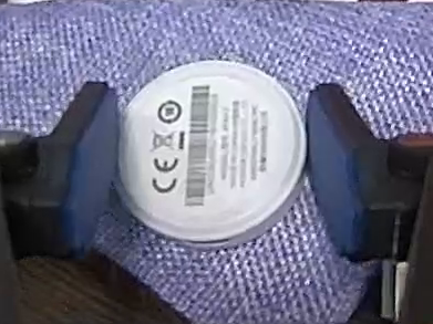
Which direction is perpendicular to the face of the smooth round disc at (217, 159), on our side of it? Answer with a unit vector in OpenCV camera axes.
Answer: [-0.10, -0.27, -0.96]
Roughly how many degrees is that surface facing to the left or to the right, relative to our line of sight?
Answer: 6 degrees left
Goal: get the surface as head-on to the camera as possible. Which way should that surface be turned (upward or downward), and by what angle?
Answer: Turn it 16 degrees down
